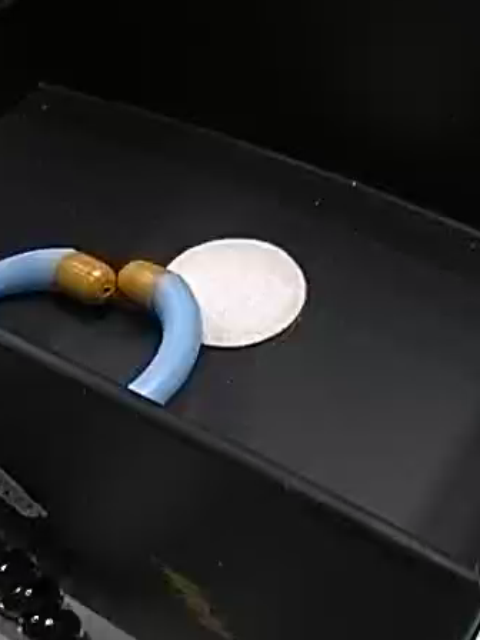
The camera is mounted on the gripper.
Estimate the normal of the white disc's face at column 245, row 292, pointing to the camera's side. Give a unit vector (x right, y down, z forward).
(-0.04, -0.64, -0.77)
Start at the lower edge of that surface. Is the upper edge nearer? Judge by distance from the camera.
nope
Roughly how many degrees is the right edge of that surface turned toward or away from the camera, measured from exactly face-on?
3 deg toward
